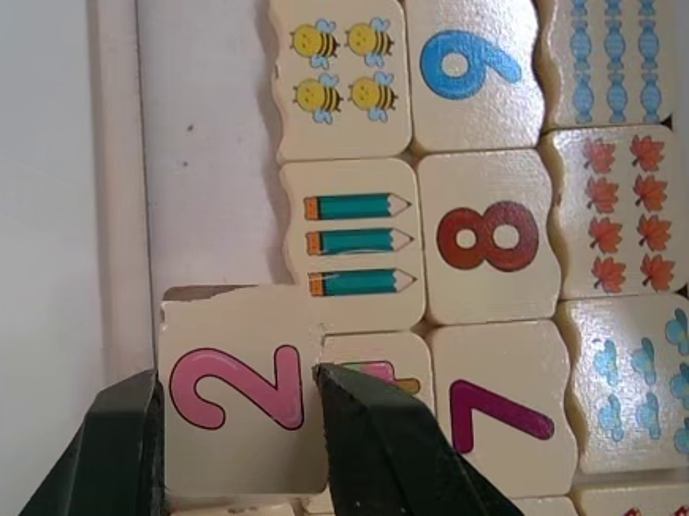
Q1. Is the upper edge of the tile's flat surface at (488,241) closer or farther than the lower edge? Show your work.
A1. Normal (right, down, forward): [0.25, -0.15, -0.96]
Result: Farther

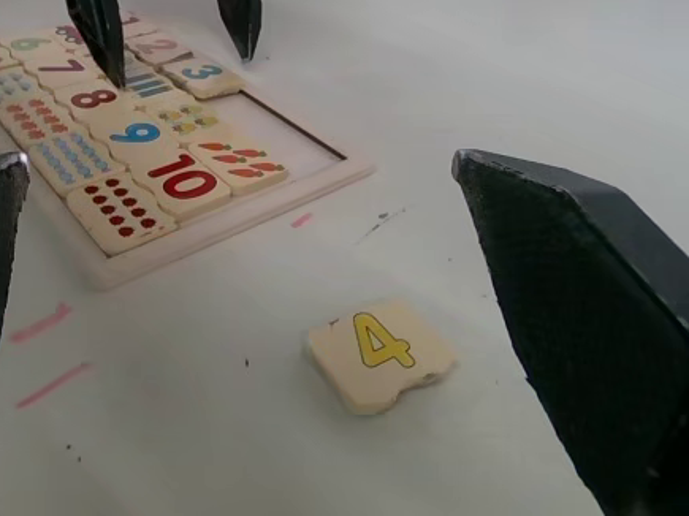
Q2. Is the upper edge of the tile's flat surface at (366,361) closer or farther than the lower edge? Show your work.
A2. Normal (right, down, forward): [0.15, -0.72, -0.67]
Result: Farther

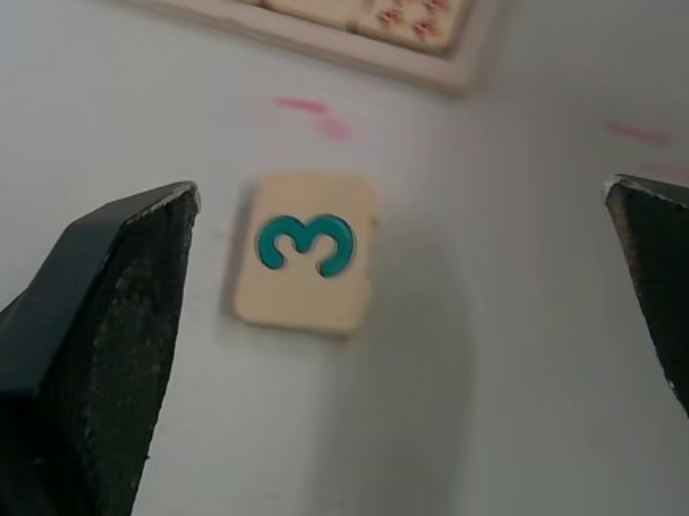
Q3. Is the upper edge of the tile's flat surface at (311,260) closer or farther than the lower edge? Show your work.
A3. Normal (right, down, forward): [0.03, -0.43, -0.90]
Result: Farther

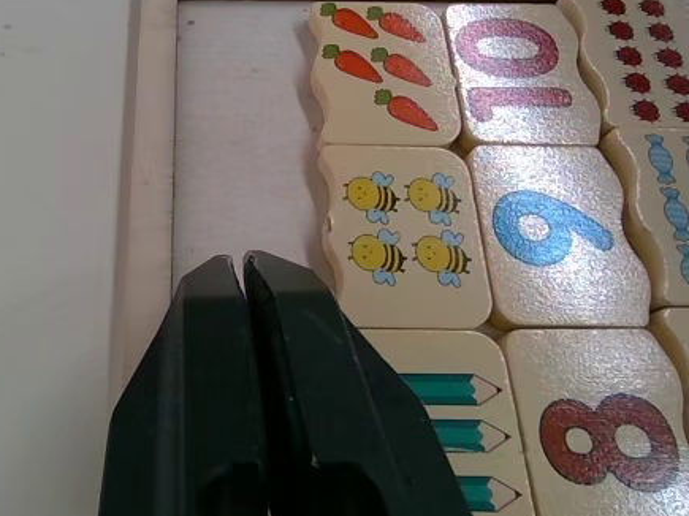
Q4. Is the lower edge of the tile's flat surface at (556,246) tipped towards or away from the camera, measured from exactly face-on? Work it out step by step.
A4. Normal (right, down, forward): [0.23, -0.35, -0.91]
Result: Towards

